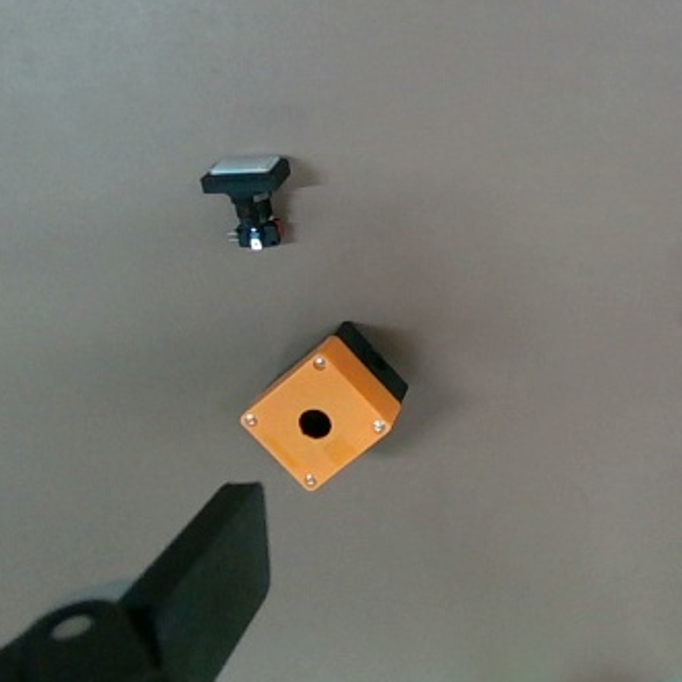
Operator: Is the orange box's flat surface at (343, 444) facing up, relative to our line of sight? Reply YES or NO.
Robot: NO
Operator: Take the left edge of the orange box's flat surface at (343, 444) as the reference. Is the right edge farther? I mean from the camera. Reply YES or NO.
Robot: NO
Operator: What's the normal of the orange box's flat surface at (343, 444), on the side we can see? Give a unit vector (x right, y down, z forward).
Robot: (-0.27, 0.36, -0.89)
